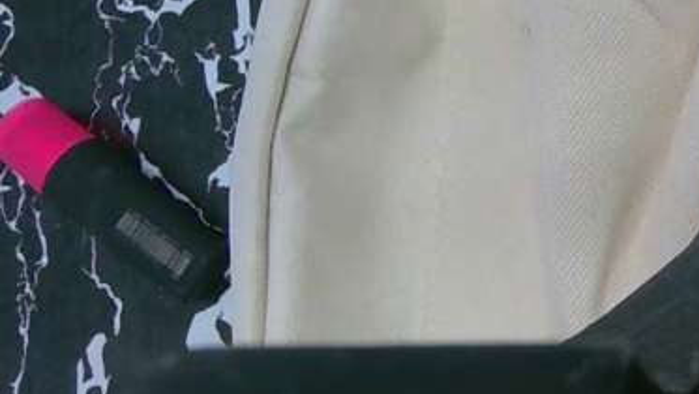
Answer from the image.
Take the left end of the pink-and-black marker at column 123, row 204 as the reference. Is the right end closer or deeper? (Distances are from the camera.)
Closer

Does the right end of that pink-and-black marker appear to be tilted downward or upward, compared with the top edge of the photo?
Downward

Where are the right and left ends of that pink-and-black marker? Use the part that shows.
column 223, row 289 and column 9, row 110

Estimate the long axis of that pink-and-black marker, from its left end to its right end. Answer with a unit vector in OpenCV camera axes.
x=0.65, y=0.57, z=-0.49

